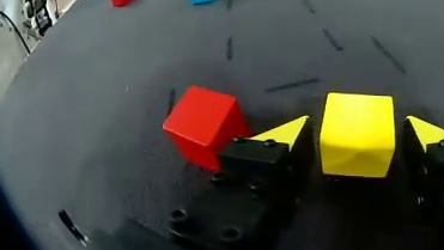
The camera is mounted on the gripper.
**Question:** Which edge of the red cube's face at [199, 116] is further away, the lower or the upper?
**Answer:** The upper edge.

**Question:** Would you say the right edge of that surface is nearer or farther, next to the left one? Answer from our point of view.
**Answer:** Nearer.

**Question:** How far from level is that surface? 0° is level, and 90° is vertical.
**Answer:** 1°.

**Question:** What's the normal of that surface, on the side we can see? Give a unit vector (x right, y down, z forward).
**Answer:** [-0.29, -0.60, -0.74]

